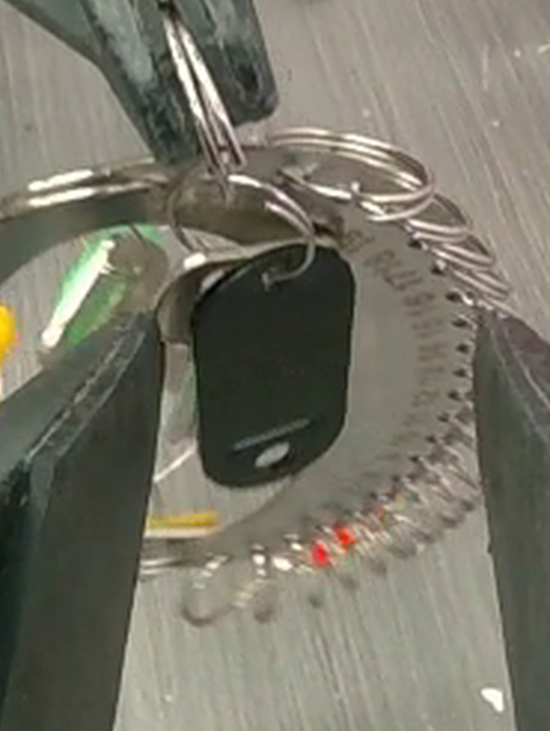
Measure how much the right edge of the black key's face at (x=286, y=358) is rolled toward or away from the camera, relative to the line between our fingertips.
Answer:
12 deg away.
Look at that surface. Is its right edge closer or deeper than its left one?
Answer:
Deeper.
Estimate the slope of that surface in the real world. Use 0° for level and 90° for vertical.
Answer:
80 deg.
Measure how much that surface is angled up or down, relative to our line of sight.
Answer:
53 deg down.
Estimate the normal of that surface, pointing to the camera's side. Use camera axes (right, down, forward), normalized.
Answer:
x=0.18, y=0.79, z=-0.59
